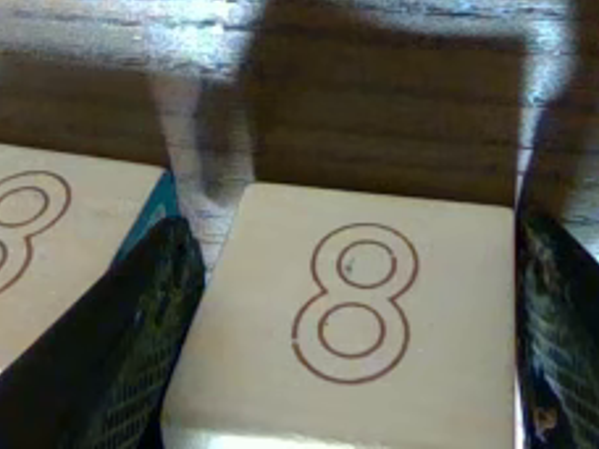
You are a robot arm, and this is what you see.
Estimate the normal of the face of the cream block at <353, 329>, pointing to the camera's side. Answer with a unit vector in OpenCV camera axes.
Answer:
x=-0.07, y=-0.67, z=-0.74
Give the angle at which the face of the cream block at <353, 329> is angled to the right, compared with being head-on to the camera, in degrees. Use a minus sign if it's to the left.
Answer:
-2
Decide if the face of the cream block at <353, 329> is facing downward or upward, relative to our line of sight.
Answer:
Up.
